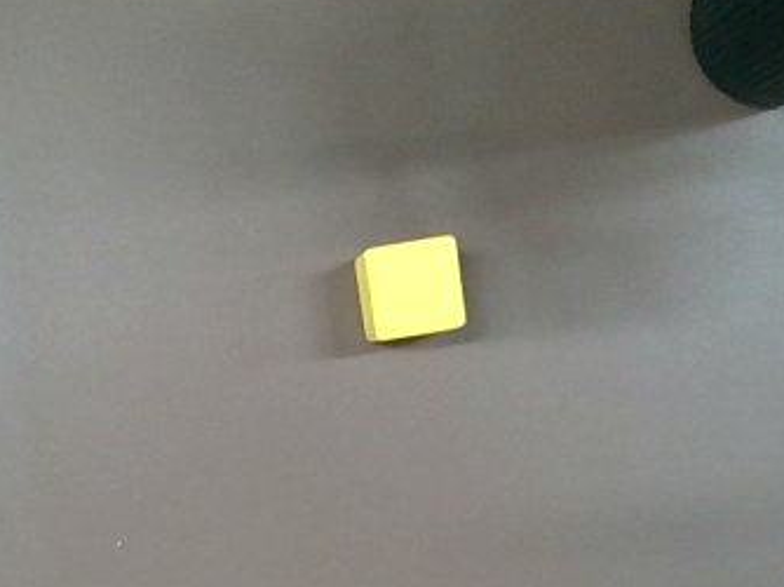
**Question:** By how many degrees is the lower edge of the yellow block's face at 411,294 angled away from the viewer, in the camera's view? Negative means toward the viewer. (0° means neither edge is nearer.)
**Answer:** -3

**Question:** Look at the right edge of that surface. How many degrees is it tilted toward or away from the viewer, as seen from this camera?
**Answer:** 11° away.

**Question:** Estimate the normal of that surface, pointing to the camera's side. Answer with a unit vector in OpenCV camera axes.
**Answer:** [0.16, -0.05, -0.99]

